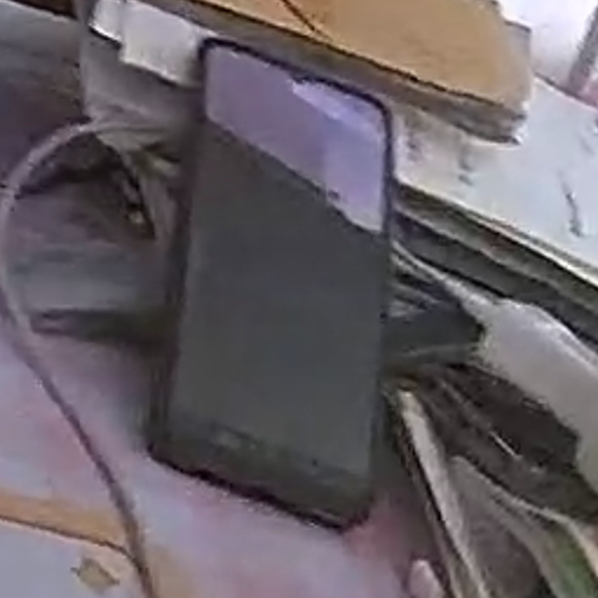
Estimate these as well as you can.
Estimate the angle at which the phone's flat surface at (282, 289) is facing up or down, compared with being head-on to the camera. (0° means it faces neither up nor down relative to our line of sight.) up by 32 degrees
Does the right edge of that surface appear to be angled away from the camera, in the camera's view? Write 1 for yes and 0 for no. 1
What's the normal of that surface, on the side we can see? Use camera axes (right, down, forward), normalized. [0.41, -0.48, -0.78]
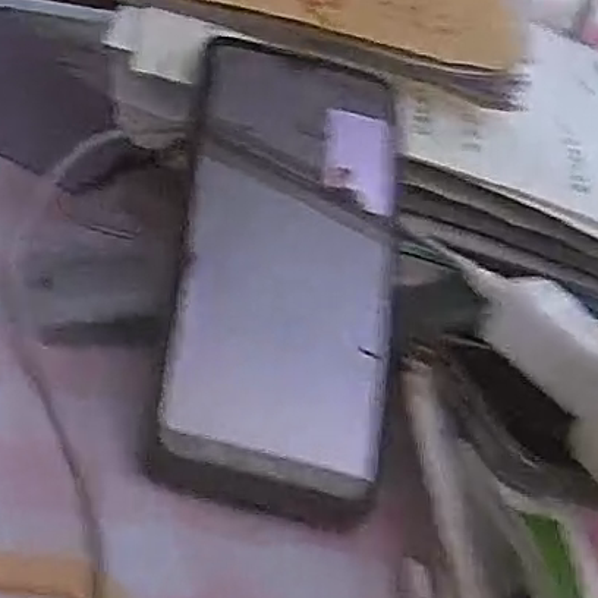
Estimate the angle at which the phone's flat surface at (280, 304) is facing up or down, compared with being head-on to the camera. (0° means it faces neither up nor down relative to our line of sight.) up by 24 degrees
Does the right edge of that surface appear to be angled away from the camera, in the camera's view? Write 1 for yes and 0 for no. 1
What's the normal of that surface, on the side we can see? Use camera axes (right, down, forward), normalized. [0.26, -0.39, -0.88]
